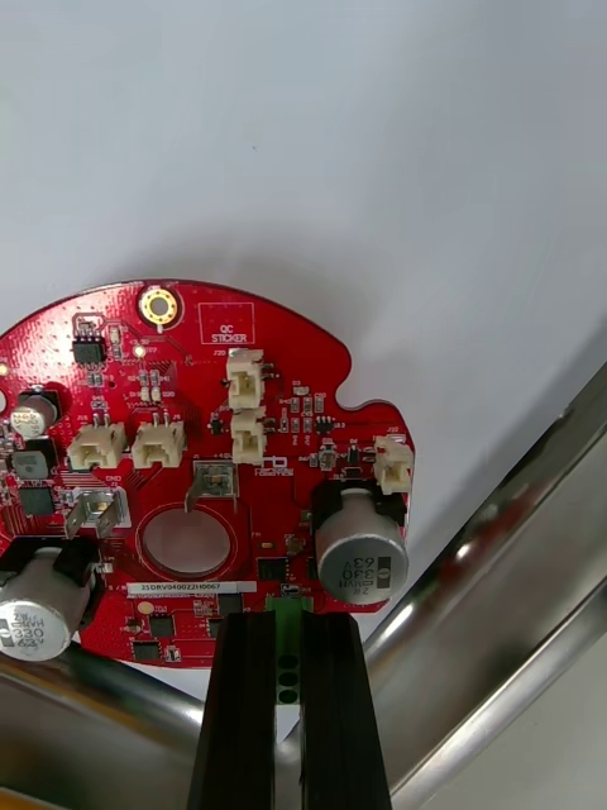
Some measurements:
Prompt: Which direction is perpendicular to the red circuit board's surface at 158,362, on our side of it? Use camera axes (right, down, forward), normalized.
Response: (0.13, 0.40, -0.91)

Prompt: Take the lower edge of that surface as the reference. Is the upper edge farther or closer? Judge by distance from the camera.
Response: closer

